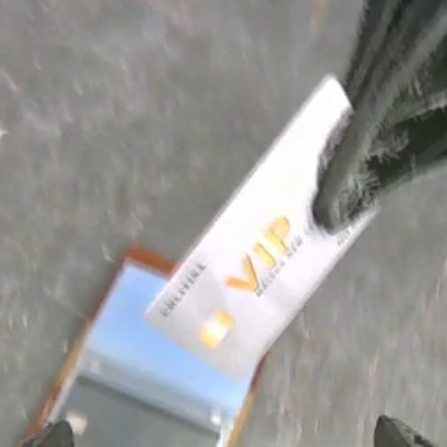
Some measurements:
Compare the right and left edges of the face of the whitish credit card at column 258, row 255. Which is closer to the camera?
Left
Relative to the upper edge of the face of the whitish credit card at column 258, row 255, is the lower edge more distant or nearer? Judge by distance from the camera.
More distant
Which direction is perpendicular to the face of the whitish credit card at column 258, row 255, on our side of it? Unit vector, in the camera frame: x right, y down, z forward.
[0.52, 0.30, -0.80]
